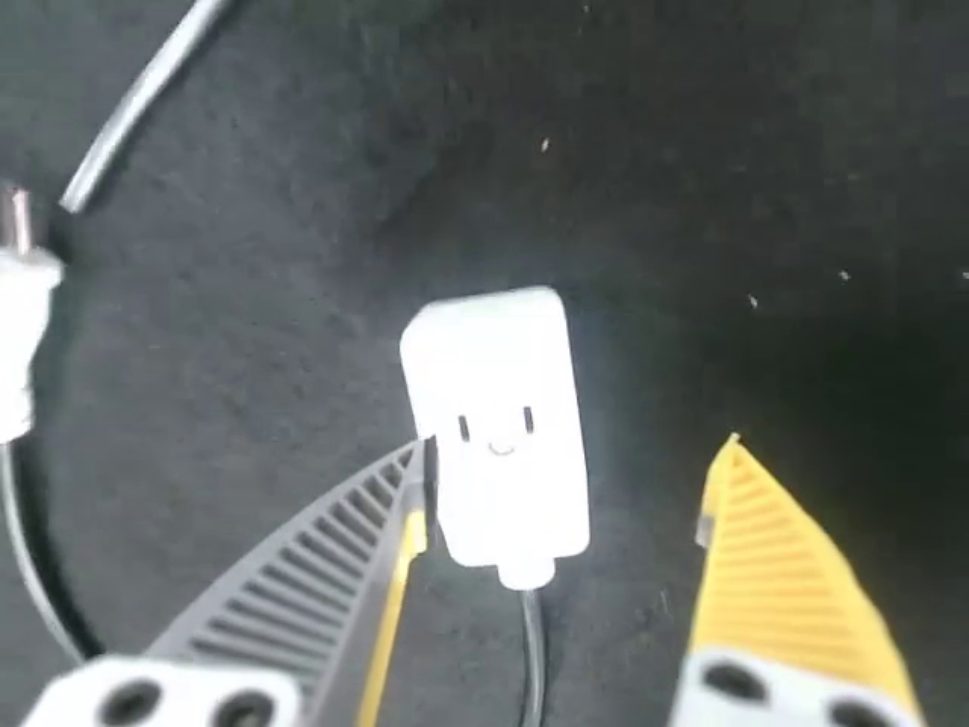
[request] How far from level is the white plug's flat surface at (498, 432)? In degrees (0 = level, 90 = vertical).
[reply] 4°
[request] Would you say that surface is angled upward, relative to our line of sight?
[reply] no
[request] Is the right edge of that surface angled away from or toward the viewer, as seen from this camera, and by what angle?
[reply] toward by 3°
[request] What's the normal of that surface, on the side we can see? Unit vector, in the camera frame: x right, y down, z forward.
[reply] x=-0.07, y=0.35, z=-0.93
